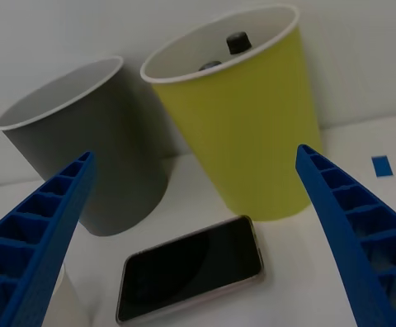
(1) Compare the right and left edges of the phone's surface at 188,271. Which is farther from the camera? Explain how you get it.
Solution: Normal (right, down, forward): (-0.38, -0.74, -0.56)
Result: the left edge
